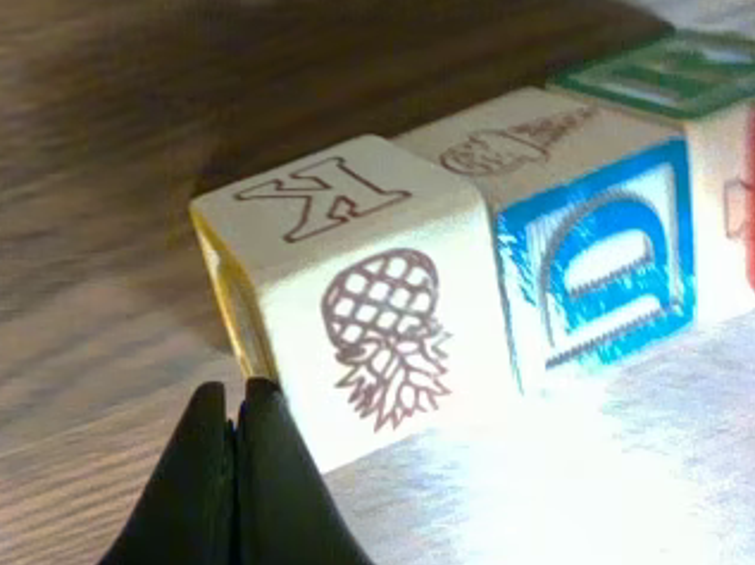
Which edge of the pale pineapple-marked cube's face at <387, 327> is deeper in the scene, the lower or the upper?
the lower edge
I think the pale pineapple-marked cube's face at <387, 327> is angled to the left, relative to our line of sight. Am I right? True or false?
false
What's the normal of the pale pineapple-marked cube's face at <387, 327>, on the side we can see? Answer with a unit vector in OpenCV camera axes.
x=0.40, y=0.41, z=-0.82
